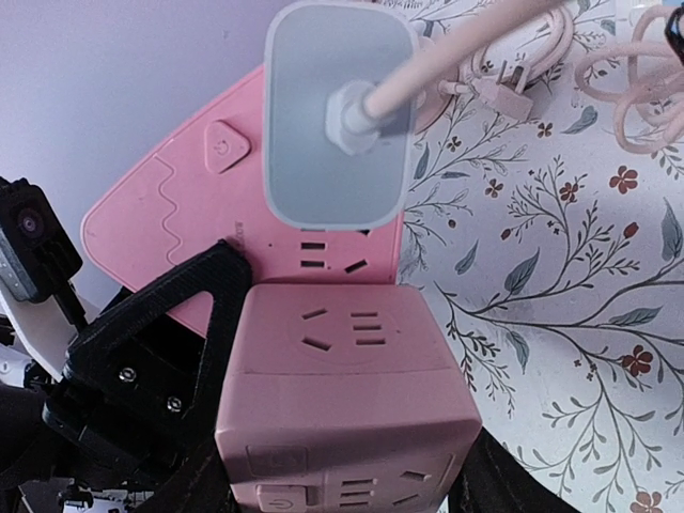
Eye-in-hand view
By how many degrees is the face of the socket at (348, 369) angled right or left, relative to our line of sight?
6 degrees right
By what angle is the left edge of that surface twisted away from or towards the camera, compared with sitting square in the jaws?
6 degrees towards
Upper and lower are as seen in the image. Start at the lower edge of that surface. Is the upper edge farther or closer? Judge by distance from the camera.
farther
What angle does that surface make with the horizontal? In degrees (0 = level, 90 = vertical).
67 degrees
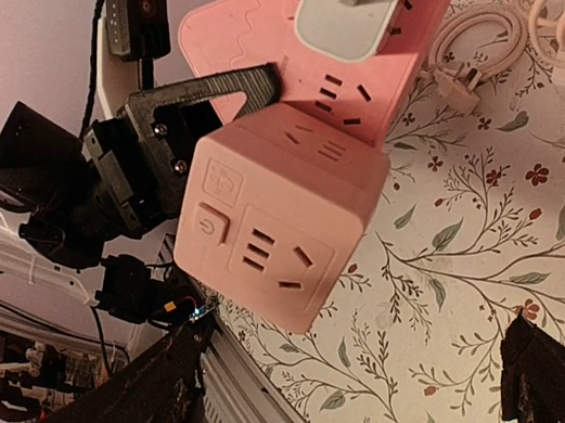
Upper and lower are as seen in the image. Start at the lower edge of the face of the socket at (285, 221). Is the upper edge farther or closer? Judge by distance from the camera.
closer
